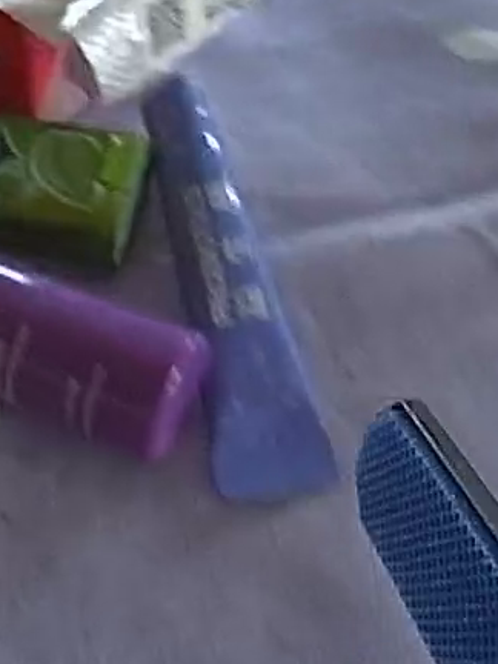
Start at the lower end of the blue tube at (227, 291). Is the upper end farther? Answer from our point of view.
Yep.
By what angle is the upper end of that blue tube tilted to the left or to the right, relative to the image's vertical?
To the left by 16 degrees.
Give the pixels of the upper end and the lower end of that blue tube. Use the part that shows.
(161, 81) and (285, 503)
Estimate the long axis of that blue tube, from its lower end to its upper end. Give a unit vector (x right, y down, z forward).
x=-0.26, y=-0.86, z=0.45
